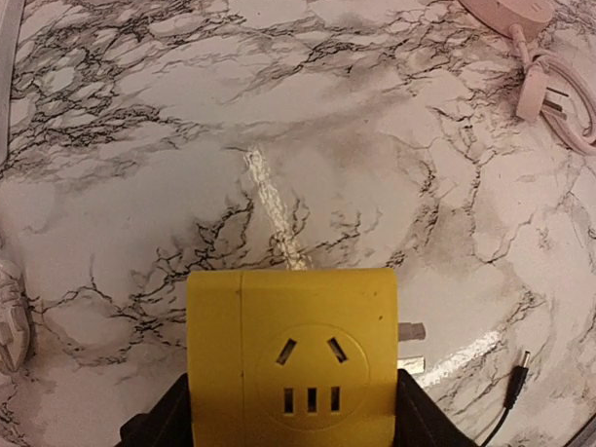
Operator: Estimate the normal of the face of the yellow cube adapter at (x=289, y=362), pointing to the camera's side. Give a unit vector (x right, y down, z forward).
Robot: [0.04, -0.17, -0.98]
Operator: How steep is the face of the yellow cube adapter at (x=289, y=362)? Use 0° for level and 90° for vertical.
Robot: 4°
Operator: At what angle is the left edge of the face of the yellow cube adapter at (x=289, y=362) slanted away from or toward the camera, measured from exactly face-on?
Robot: toward the camera by 1°
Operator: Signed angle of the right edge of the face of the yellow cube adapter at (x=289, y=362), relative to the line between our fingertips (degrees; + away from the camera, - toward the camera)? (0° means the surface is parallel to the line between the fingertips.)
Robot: 2
